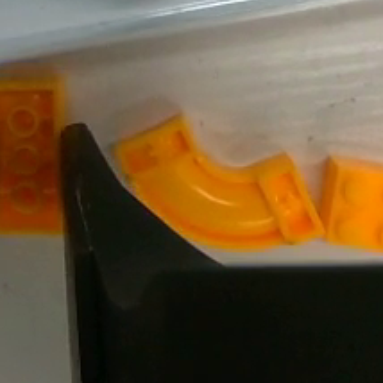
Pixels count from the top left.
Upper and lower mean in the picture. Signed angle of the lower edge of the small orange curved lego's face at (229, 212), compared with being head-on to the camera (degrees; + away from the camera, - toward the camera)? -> 22
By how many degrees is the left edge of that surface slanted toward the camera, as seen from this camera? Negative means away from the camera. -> 3
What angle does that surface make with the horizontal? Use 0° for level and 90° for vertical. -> 2 degrees
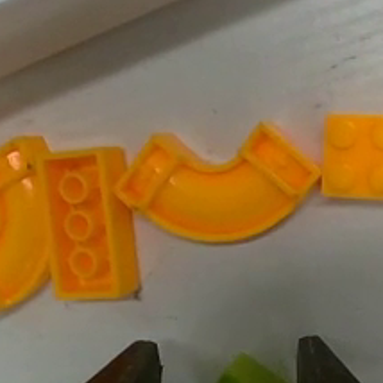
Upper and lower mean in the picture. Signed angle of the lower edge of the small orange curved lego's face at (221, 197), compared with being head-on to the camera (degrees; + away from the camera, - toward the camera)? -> 9
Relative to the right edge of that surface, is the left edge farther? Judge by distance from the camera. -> yes
